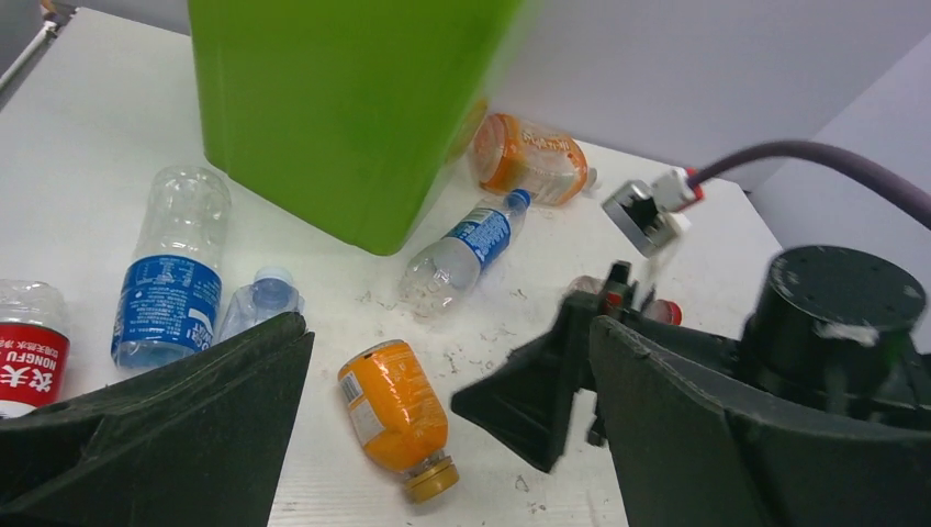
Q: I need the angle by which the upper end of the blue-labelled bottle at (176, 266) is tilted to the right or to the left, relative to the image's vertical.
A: to the right by 11 deg
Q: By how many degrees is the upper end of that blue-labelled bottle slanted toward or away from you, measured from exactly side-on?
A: away from me by 37 deg
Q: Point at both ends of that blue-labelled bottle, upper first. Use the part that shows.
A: (195, 166) and (157, 369)
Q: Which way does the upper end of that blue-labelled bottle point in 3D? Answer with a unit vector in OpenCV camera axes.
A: (-0.19, -0.80, 0.57)
